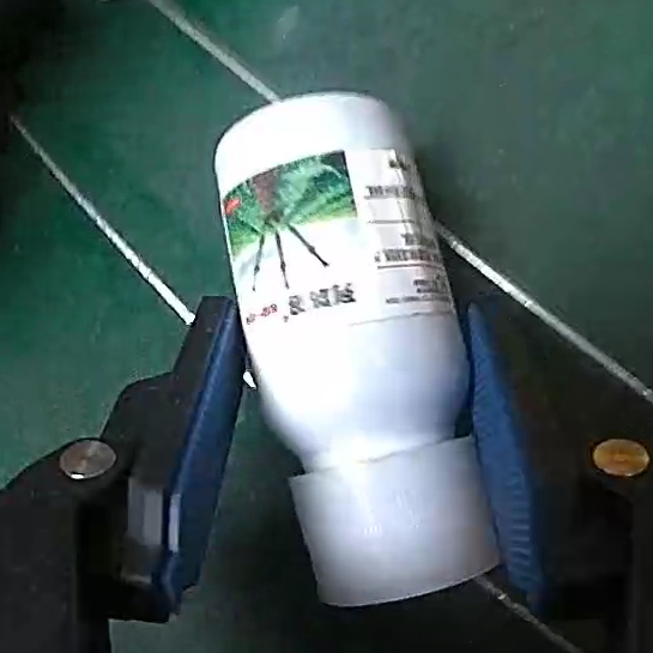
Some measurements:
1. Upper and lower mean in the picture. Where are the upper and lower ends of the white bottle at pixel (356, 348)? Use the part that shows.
(306, 92) and (409, 600)
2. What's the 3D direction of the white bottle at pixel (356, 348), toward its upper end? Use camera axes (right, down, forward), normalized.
(-0.18, -0.97, 0.14)
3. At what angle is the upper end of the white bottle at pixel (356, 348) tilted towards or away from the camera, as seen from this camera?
7° away
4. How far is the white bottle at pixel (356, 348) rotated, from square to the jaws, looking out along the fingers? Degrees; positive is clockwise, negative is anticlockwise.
-14
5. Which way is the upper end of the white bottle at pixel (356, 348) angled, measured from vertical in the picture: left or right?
left
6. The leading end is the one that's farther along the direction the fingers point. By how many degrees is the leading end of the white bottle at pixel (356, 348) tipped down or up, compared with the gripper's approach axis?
52° up
